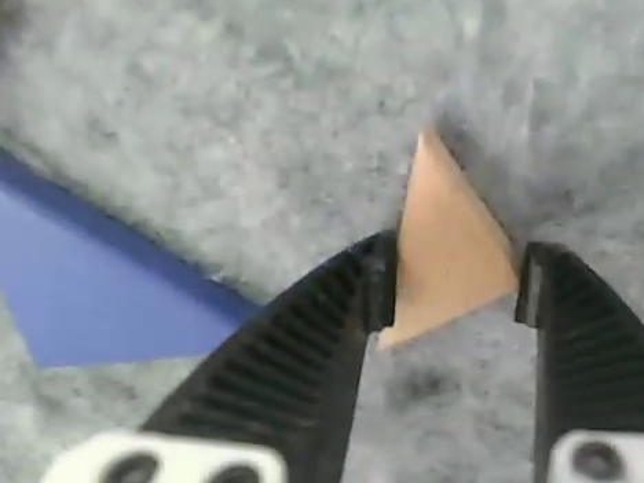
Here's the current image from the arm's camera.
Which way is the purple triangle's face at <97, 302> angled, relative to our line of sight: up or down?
down

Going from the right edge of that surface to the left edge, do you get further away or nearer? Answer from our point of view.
further away

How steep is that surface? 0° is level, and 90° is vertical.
2 degrees

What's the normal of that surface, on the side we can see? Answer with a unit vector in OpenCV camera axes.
[-0.15, 0.52, -0.84]

